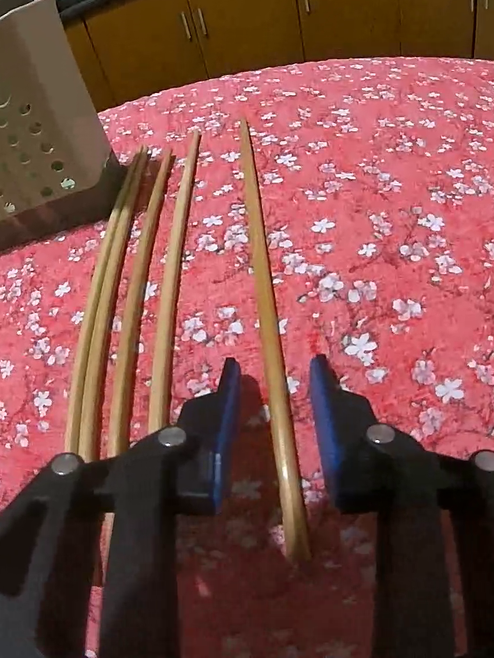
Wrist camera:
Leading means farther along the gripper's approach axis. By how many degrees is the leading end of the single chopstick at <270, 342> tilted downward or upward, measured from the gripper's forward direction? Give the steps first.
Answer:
Ends: upper <243, 119>; lower <301, 563>
Axis, lower to upper (right, down, forward): x=-0.08, y=-0.86, z=0.51
Fingers: x=0.07, y=-0.38, z=0.92
Result: 37 deg up.
